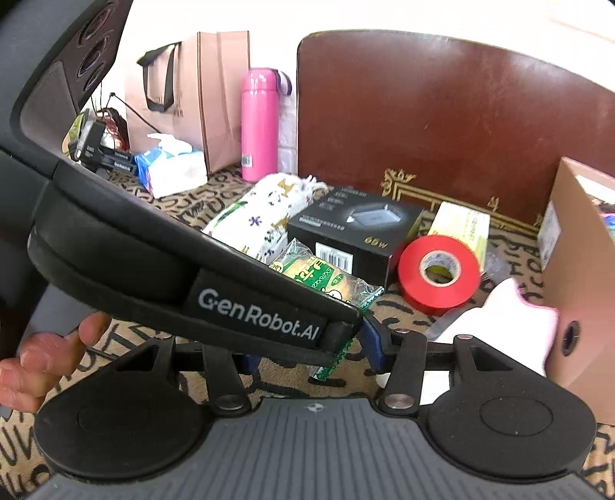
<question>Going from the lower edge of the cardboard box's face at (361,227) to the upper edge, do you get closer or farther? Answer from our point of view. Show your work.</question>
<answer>Normal (right, down, forward): x=-0.03, y=-0.80, z=-0.60
Result: farther</answer>
